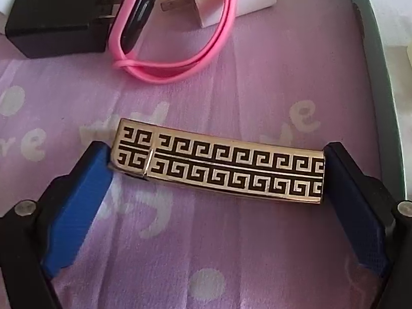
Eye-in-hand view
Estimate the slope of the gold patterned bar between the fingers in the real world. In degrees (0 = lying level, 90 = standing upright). 3 deg
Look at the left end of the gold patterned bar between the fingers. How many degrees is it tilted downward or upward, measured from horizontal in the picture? up by 10 deg
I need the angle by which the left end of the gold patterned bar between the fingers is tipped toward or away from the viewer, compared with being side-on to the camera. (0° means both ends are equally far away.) away by 2 deg
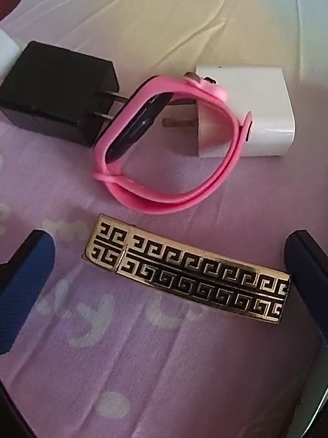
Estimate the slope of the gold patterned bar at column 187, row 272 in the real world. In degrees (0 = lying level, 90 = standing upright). 1 deg
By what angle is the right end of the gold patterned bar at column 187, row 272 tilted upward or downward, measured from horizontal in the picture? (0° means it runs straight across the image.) down by 20 deg
